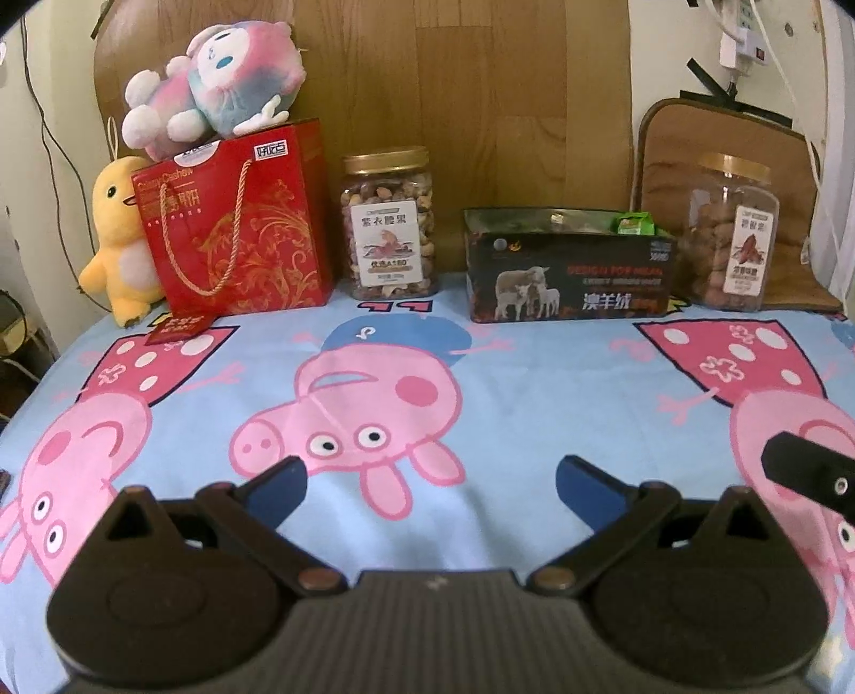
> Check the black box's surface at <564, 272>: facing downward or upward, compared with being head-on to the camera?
down
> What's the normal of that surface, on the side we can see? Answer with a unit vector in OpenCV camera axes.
[-0.02, 0.49, -0.87]
